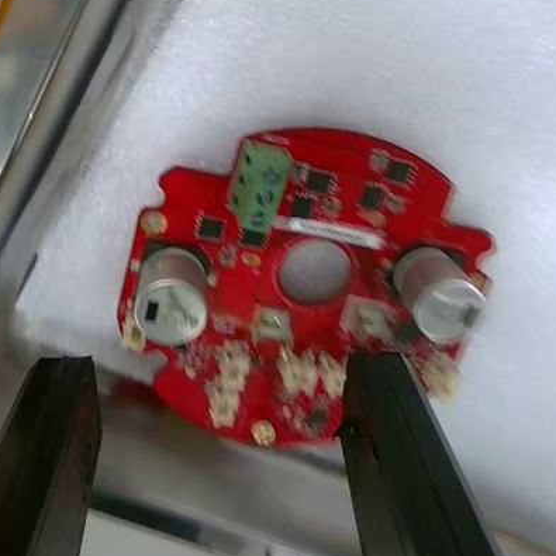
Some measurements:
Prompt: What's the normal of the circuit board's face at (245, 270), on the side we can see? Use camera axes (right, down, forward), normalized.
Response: (0.14, 0.52, -0.84)

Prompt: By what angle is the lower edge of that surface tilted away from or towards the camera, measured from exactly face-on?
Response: away from the camera by 31 degrees

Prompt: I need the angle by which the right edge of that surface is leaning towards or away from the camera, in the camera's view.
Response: away from the camera by 6 degrees

